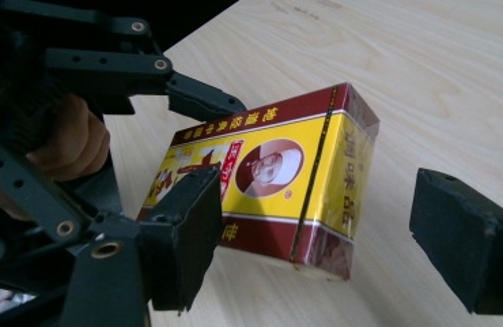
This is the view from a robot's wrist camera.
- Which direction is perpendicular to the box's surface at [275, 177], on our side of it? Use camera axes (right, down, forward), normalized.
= [-0.70, -0.40, -0.59]
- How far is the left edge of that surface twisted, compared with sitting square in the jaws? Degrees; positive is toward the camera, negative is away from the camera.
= -39
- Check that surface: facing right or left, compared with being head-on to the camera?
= left
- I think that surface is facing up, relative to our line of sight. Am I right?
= yep
